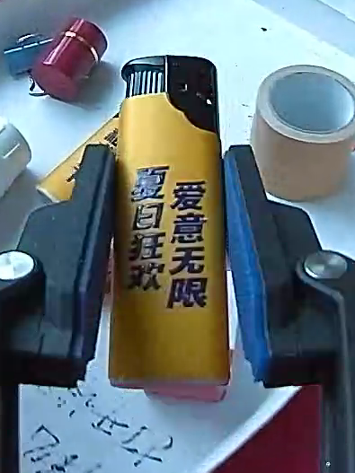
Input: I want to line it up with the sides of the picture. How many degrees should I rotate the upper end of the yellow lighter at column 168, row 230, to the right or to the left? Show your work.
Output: Ends: upper column 161, row 56; lower column 175, row 401
Result: Turn it to the right by 2°
